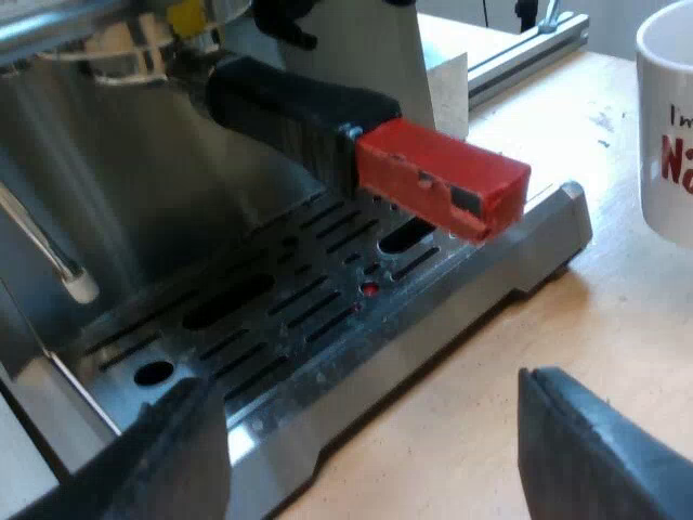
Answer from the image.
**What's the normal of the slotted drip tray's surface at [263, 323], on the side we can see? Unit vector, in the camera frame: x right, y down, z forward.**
(-0.12, -0.78, -0.61)

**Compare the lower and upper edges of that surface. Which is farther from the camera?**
Upper

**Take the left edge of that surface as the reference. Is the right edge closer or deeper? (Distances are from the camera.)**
Closer

